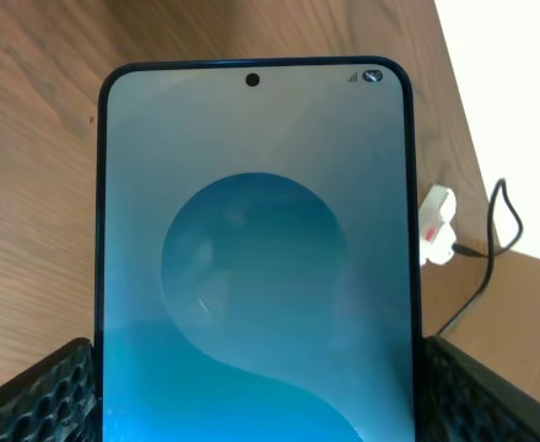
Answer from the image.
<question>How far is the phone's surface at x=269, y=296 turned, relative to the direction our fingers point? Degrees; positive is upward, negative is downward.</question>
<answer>27</answer>
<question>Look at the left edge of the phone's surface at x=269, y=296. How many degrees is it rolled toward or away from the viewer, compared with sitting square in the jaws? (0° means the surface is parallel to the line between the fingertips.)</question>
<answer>0°</answer>
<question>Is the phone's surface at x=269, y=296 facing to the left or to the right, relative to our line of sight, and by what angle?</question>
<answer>3° to the right</answer>
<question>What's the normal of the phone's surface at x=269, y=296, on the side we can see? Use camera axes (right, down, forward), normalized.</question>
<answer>[0.05, -0.01, -1.00]</answer>
